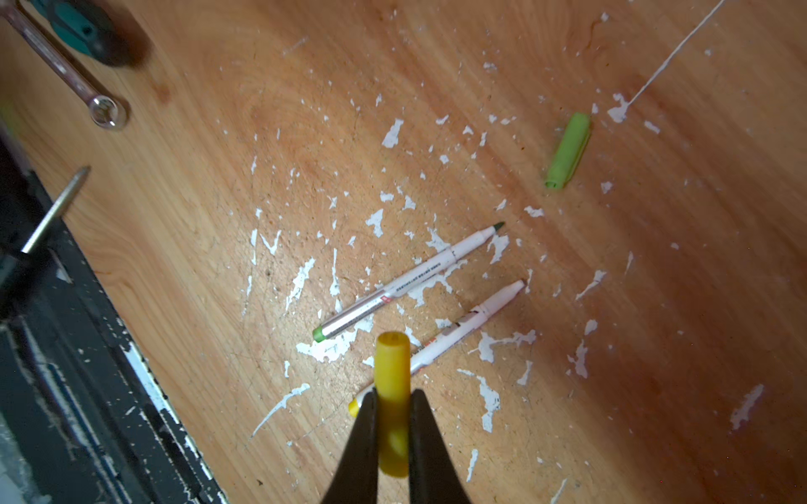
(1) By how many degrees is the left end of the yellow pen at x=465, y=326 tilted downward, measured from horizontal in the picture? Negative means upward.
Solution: 37
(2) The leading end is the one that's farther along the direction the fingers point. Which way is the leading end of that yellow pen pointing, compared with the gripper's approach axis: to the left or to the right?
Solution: Right.
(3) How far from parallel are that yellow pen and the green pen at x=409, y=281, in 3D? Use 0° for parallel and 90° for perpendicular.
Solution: 7 degrees.
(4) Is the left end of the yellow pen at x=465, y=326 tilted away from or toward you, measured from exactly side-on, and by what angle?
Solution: Toward by 2 degrees.
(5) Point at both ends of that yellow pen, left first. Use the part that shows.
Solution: x=408, y=369 and x=523, y=281
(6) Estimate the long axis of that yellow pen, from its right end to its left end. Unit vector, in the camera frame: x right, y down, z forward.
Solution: [-0.81, 0.58, -0.01]
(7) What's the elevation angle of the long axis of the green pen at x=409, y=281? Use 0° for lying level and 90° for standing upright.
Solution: 0 degrees.
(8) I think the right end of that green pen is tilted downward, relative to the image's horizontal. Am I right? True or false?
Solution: False.
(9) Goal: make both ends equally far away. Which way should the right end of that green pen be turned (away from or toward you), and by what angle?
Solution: Turn it away from me by 5 degrees.
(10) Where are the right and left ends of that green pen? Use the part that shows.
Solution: x=503, y=224 and x=313, y=338
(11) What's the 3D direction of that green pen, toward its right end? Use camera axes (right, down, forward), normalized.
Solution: [0.87, -0.49, -0.05]
